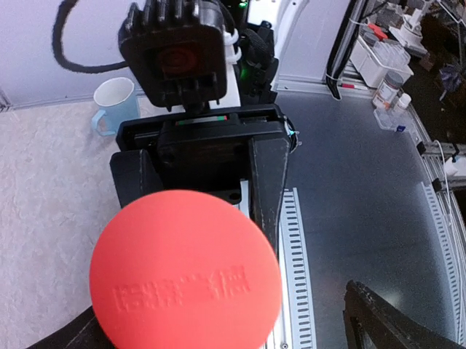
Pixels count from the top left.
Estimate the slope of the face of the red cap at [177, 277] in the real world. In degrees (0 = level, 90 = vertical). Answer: 13 degrees
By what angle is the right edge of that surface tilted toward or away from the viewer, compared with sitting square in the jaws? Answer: toward by 2 degrees
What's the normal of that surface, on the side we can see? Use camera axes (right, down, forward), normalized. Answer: (-0.05, -0.33, -0.94)
